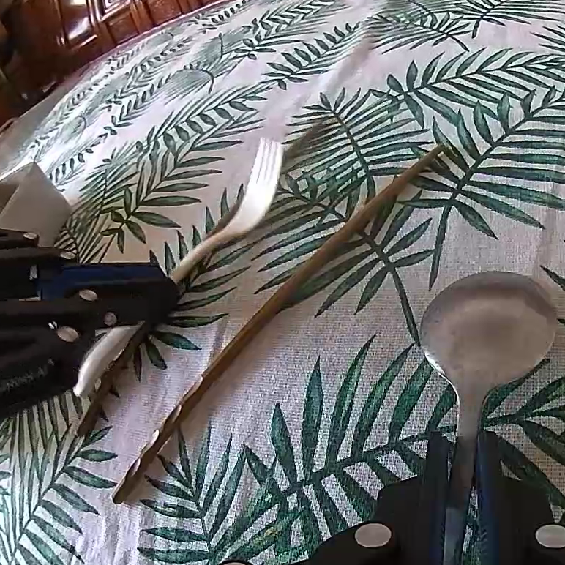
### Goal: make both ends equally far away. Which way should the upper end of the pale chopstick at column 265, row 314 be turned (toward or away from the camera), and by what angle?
turn it 5° toward the camera

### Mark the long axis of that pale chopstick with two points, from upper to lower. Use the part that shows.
column 442, row 146 and column 114, row 501

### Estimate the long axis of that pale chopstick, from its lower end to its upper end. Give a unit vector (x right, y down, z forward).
[0.70, -0.70, 0.14]

